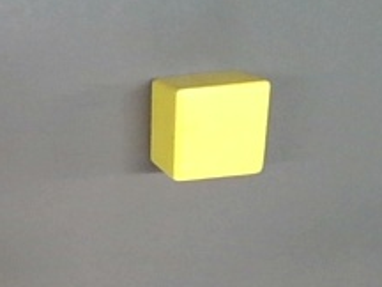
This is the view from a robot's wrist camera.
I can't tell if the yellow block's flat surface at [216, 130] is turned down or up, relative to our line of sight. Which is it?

down

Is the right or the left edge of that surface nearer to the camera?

left

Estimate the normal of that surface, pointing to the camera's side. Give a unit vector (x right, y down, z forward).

[0.30, 0.16, -0.94]

